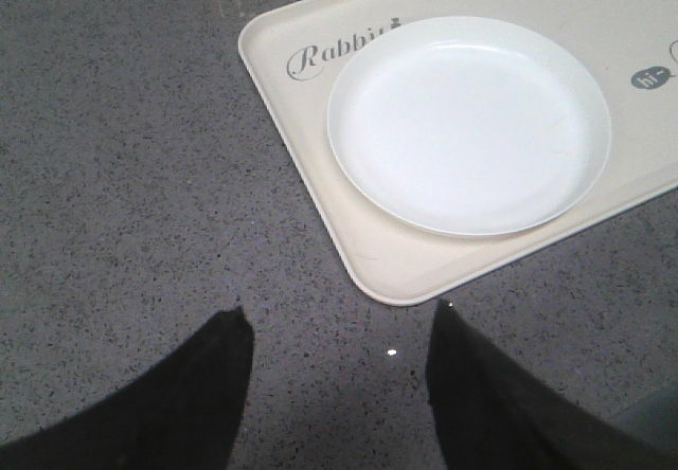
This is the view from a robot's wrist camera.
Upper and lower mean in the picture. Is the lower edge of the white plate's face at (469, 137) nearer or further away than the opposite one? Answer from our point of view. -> nearer
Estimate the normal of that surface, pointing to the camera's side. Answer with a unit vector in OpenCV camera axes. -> (-0.06, -0.46, -0.88)
